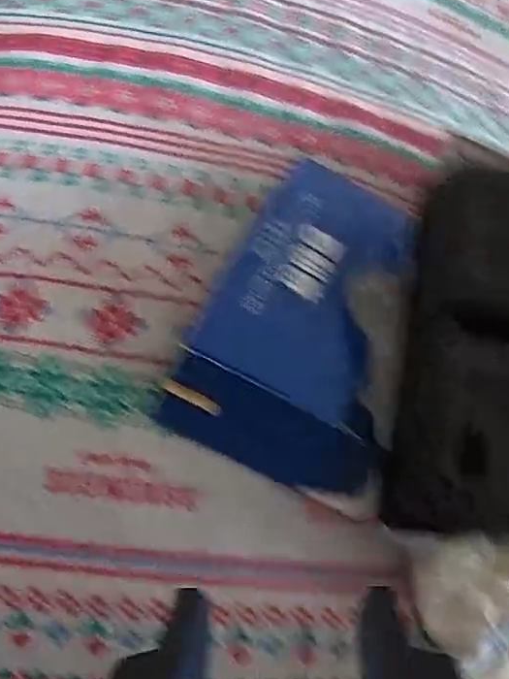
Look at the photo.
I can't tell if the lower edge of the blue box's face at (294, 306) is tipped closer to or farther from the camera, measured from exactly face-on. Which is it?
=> Closer.
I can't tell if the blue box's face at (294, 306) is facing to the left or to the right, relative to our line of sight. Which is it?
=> Right.
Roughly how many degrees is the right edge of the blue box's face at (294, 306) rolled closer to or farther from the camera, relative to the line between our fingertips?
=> 20 degrees farther.
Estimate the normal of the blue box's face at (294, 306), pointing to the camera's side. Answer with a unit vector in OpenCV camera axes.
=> x=0.30, y=-0.47, z=-0.83
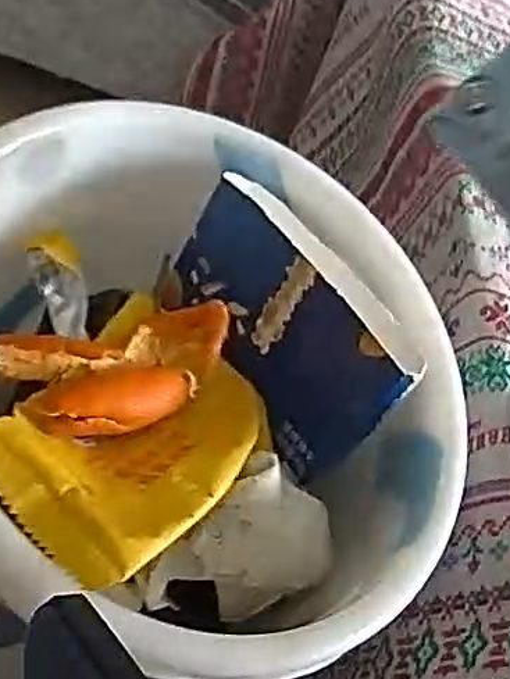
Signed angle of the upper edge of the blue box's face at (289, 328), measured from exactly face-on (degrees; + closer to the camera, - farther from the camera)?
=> -1
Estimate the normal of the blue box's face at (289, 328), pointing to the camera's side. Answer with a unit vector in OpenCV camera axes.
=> x=-0.48, y=-0.01, z=-0.88
